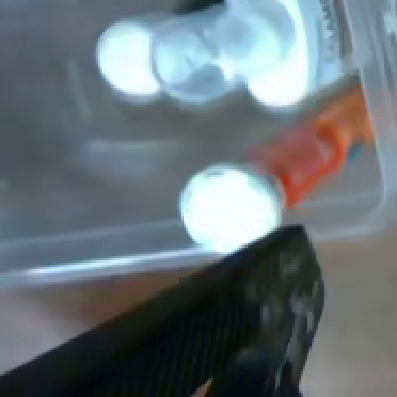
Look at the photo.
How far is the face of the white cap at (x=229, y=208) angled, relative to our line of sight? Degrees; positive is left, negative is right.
31

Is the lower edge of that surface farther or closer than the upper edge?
Farther.

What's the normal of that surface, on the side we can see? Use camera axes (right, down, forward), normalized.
[-0.50, 0.40, -0.77]

